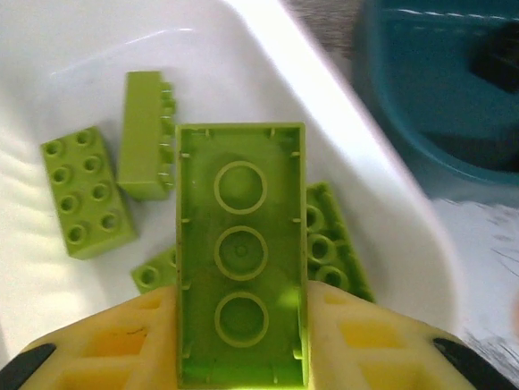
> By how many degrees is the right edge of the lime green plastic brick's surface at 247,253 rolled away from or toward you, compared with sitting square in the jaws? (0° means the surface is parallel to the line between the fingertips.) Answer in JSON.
{"direction": "none", "degrees": 0}
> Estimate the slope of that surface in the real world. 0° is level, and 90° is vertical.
11°
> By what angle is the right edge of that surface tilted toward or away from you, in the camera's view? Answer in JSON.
{"direction": "away", "degrees": 1}
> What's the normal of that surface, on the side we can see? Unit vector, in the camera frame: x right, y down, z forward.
(0.05, -0.08, -1.00)
